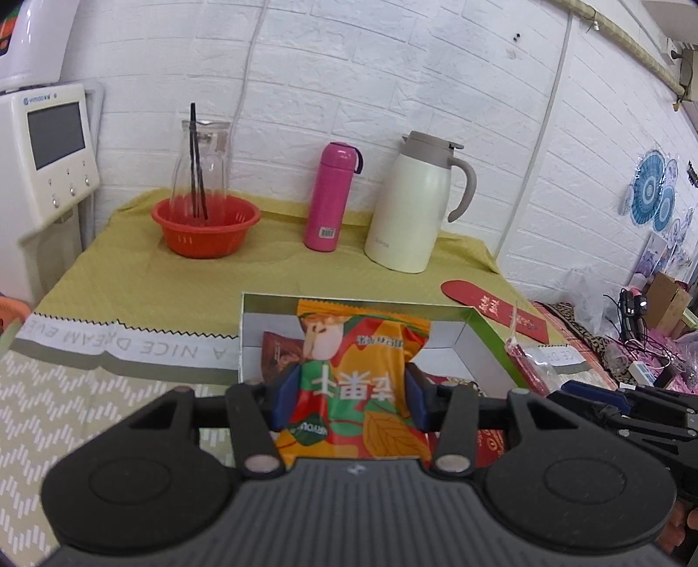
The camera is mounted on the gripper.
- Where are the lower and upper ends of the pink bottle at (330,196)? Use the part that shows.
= (315,250) and (345,143)
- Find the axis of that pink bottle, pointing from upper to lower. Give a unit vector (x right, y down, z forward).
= [-0.27, 0.89, 0.38]
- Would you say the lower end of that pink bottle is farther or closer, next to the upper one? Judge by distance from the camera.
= Farther.
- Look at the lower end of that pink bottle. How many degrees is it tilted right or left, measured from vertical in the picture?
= Left by 16°.
